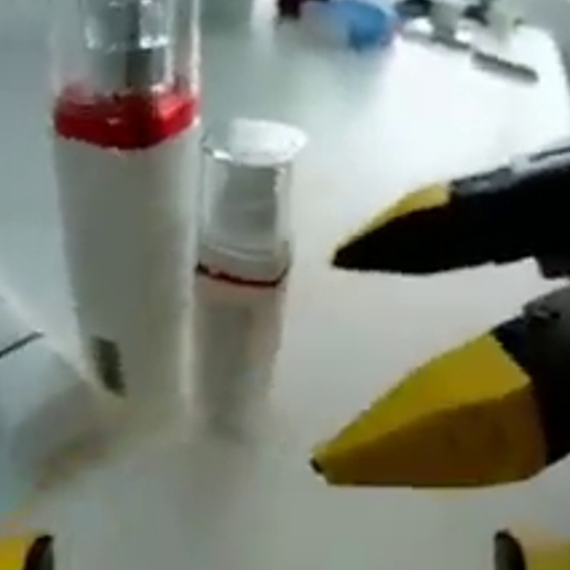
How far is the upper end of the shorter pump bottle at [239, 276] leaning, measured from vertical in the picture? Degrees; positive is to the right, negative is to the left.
4
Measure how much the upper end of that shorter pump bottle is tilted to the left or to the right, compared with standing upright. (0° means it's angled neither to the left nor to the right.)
2° to the left.
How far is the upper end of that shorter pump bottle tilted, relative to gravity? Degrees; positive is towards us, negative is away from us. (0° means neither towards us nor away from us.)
-6
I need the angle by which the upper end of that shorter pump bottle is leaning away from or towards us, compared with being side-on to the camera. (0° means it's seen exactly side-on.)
34° towards us.
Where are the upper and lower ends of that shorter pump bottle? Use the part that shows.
[249, 118] and [229, 434]
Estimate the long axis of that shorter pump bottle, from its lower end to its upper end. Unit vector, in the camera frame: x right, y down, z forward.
x=0.10, y=-0.85, z=-0.52
